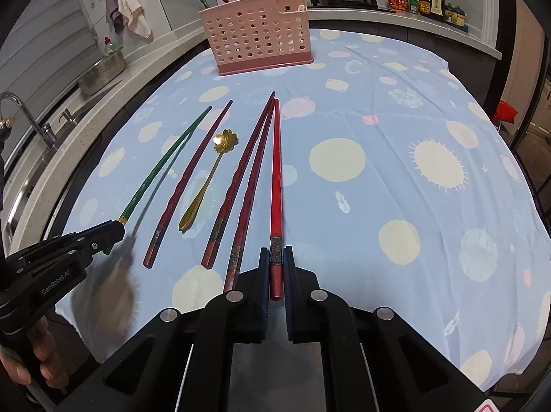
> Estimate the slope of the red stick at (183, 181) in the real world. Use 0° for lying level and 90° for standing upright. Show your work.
Ends: upper (231, 100); lower (146, 267)
Axis, lower to upper (right, down, forward): [0.20, -0.84, 0.50]
Up: [-0.17, -0.53, -0.83]
Result: 0°
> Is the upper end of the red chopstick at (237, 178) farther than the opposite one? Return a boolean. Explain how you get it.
Ends: upper (274, 91); lower (205, 268)
Axis, lower to upper (right, down, forward): [0.20, -0.84, 0.51]
Result: true
